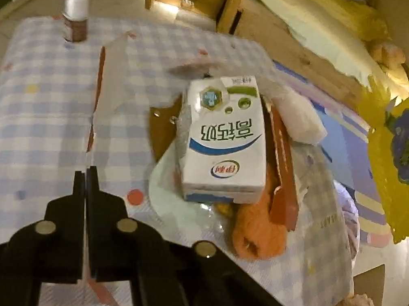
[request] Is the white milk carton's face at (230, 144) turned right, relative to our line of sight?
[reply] Nope
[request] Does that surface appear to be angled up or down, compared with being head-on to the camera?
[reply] Up
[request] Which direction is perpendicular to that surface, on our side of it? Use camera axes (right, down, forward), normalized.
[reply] x=-0.21, y=-0.48, z=-0.86
